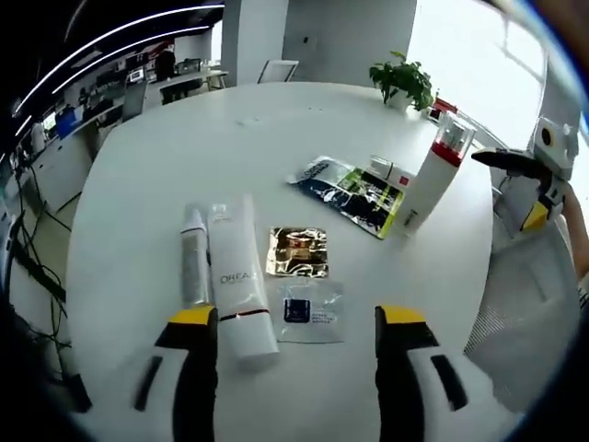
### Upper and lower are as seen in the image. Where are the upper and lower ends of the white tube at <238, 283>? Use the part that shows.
<229, 197> and <257, 367>

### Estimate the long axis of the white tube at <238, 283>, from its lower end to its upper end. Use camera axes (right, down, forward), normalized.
(-0.29, -0.67, 0.68)

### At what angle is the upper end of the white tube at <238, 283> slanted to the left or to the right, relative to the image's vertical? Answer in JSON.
{"direction": "left", "degrees": 9}

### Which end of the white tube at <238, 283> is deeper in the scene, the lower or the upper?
upper

